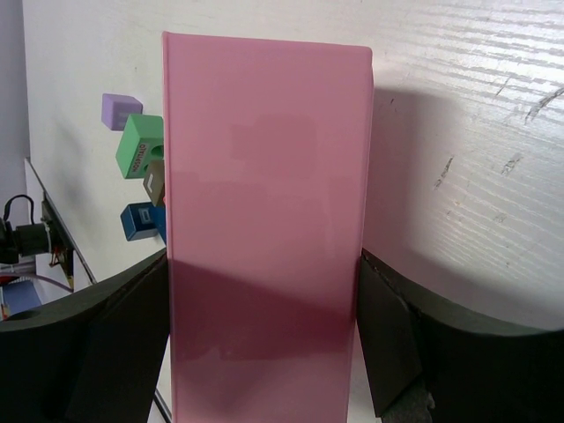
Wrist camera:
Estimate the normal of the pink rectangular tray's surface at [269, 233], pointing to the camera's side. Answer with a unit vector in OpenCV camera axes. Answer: [0.06, 0.16, -0.99]
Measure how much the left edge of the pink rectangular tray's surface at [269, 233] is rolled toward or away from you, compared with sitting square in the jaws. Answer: 3° toward me
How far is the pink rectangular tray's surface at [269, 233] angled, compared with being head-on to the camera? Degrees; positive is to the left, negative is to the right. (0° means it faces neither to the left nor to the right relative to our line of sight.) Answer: -1
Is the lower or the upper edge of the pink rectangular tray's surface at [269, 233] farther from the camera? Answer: the lower edge
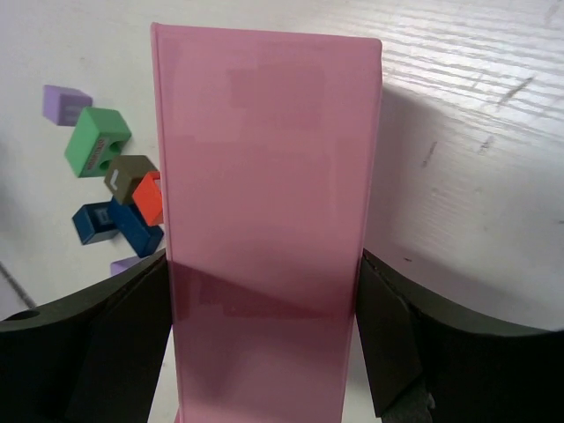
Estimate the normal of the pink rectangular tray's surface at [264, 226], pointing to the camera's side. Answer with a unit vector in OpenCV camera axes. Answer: [0.00, 0.29, -0.96]
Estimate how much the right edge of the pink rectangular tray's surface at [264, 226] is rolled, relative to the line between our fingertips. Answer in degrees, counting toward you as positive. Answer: 0
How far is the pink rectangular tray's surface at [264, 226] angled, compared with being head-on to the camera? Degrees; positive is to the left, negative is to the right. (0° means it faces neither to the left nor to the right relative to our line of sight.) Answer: 3
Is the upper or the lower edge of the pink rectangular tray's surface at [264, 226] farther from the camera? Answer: the lower edge
